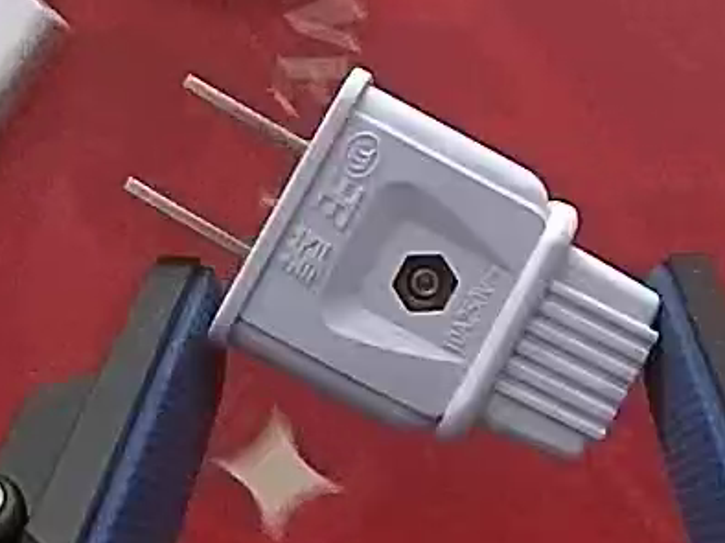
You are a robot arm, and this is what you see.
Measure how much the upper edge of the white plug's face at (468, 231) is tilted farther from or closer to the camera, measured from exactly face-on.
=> Closer by 3 deg
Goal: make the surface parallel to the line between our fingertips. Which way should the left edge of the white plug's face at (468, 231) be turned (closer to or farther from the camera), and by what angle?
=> Turn it farther from the camera by 3 deg
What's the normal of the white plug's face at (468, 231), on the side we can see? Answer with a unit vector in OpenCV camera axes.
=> [0.00, 0.09, -1.00]
